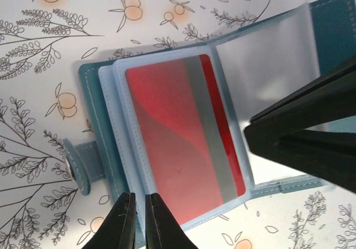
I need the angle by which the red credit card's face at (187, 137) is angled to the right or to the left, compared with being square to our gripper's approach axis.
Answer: right by 22 degrees
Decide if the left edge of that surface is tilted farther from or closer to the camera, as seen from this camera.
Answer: closer
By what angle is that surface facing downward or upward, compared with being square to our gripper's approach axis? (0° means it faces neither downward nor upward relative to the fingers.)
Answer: up by 29 degrees
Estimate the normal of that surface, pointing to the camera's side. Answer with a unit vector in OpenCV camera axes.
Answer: x=0.48, y=-0.07, z=-0.87
